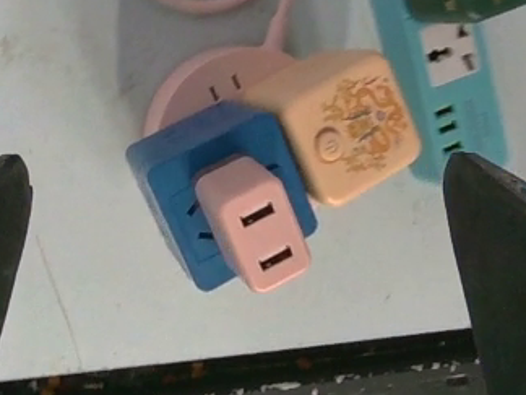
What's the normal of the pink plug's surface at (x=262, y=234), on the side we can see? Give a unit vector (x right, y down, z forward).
(0.30, 0.23, -0.92)

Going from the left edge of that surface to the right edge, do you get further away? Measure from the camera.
Yes.

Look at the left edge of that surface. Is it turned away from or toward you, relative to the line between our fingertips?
Toward me.

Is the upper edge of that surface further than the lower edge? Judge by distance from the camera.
No.

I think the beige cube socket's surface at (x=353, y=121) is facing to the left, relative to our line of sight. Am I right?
No.

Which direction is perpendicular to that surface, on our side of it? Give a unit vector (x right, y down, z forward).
(0.37, 0.20, -0.91)

